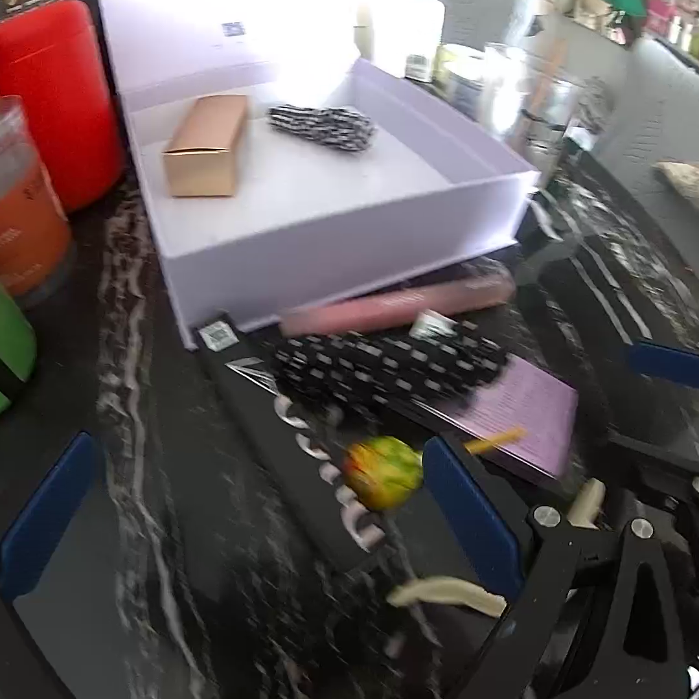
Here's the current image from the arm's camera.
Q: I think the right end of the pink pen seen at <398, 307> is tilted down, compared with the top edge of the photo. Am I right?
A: No.
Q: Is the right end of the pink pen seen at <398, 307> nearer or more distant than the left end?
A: More distant.
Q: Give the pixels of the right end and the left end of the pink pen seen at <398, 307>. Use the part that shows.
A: <514, 285> and <280, 329>
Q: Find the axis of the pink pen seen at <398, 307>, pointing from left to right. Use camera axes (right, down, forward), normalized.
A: x=0.94, y=-0.19, z=0.29
